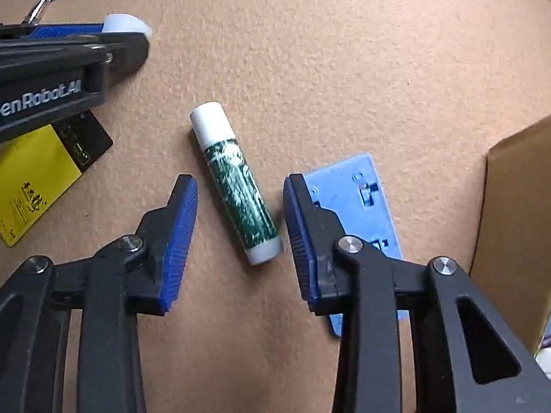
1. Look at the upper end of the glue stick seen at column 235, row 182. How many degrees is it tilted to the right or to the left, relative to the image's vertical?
to the left by 25°
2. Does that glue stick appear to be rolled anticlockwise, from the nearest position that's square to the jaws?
yep
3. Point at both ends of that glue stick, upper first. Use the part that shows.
column 201, row 104 and column 271, row 258
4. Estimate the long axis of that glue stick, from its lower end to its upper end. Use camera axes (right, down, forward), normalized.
x=-0.43, y=-0.90, z=0.04
